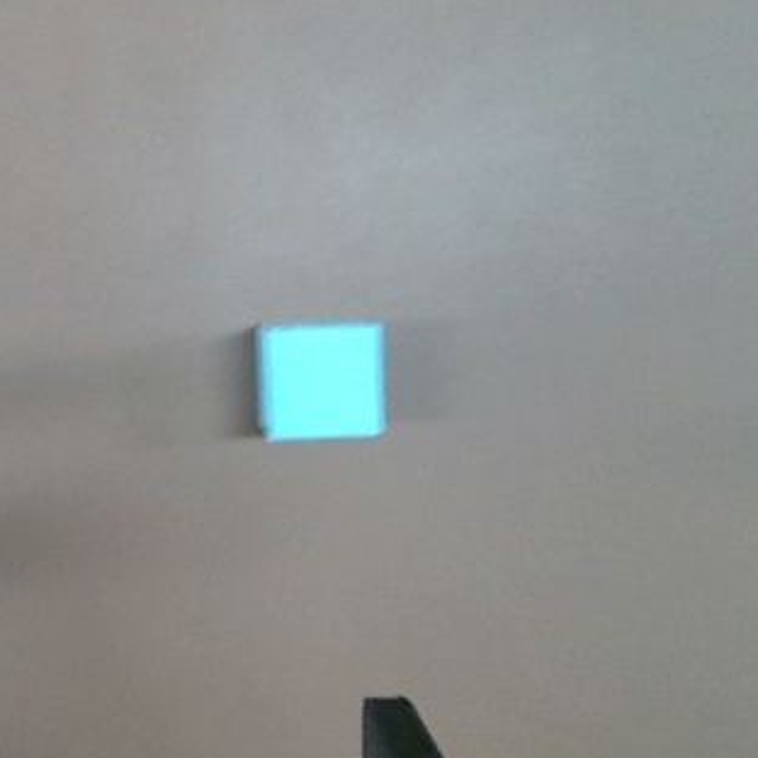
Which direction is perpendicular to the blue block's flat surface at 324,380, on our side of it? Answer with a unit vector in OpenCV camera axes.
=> x=0.18, y=0.09, z=-0.98
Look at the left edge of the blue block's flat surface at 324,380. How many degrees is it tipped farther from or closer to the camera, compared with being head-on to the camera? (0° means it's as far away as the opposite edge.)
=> 7 deg closer.
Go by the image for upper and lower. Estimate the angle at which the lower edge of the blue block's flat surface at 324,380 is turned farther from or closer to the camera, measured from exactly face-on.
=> 5 deg farther.
